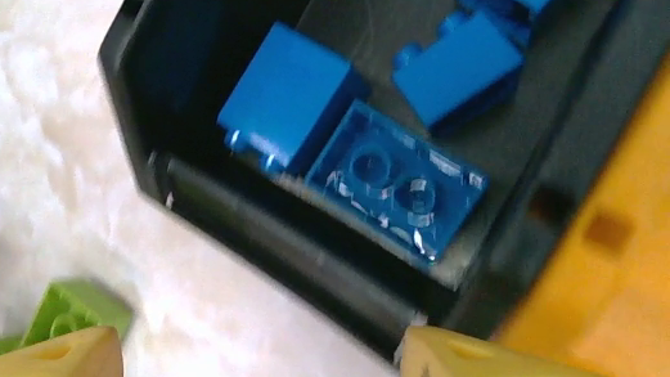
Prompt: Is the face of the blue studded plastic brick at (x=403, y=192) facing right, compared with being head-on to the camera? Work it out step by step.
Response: Normal (right, down, forward): [-0.31, -0.01, -0.95]
Result: no

